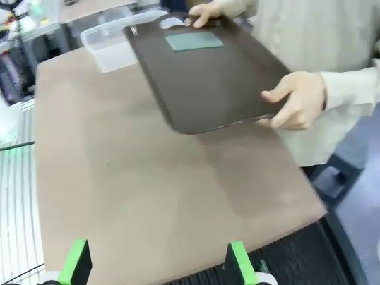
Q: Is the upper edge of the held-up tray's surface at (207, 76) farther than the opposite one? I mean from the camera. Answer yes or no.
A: yes
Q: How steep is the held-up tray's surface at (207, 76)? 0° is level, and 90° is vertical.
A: 2 degrees
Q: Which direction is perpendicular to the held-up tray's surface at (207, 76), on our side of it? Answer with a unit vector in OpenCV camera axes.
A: [0.04, -0.62, -0.78]
